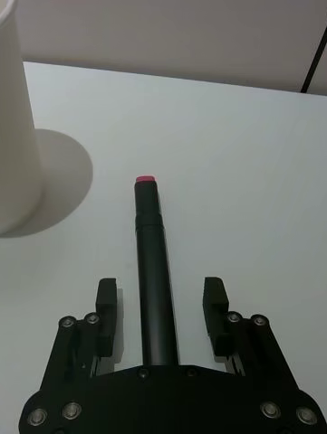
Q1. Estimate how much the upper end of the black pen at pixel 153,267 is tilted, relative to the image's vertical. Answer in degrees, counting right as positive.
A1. -5

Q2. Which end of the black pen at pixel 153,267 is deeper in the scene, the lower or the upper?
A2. upper

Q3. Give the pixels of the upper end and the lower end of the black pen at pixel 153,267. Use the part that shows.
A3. 144,176 and 162,366

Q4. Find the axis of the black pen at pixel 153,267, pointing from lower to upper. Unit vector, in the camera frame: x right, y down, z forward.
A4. x=-0.10, y=-0.81, z=0.58

